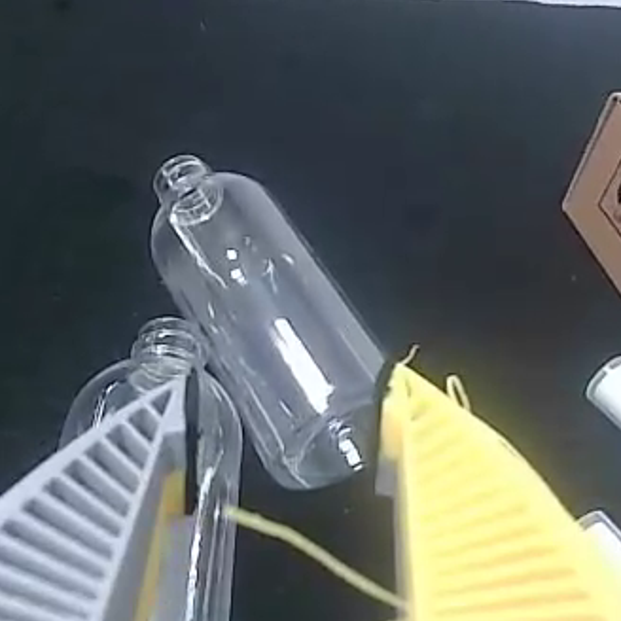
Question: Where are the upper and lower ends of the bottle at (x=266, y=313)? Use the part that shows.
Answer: (x=180, y=155) and (x=352, y=474)

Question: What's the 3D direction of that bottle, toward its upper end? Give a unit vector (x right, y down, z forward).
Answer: x=-0.43, y=-0.76, z=0.49

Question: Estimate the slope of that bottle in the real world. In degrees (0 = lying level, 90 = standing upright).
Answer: 4 deg

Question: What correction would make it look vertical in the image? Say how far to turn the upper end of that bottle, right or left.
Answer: turn it right by 28 deg

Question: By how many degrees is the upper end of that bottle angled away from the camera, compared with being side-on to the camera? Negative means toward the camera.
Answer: 32

